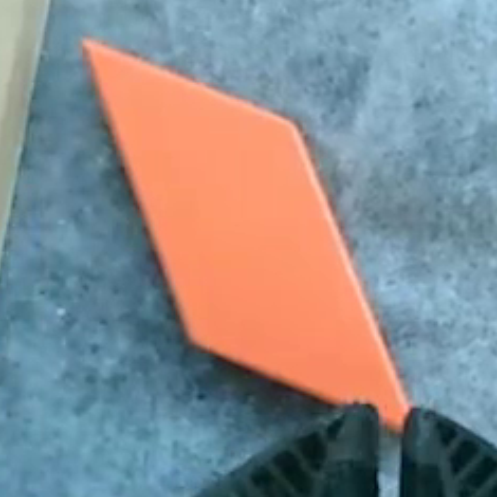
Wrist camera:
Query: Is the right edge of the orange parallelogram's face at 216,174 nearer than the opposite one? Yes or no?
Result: yes
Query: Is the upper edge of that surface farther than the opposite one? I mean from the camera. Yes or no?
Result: yes
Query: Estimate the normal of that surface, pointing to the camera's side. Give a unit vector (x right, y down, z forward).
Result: x=-0.15, y=-0.17, z=-0.97
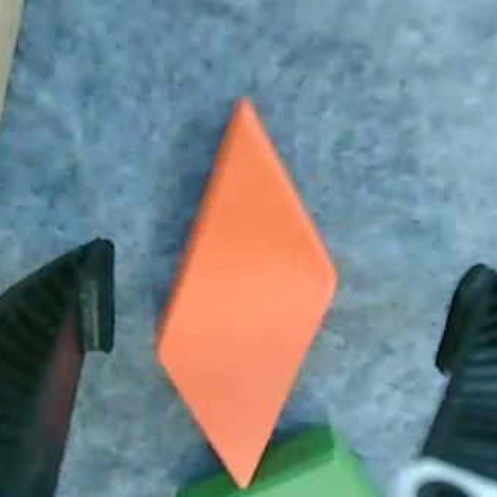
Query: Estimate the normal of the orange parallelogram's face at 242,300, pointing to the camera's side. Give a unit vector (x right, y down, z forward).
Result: x=0.10, y=0.46, z=-0.88
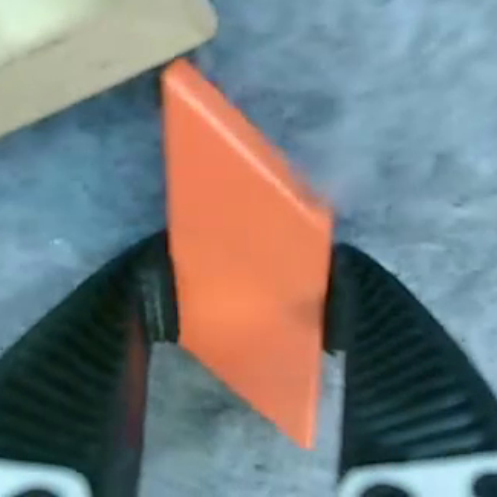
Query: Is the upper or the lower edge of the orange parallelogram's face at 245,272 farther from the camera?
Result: lower
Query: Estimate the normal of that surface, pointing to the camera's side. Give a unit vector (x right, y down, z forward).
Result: x=-0.19, y=0.56, z=-0.81
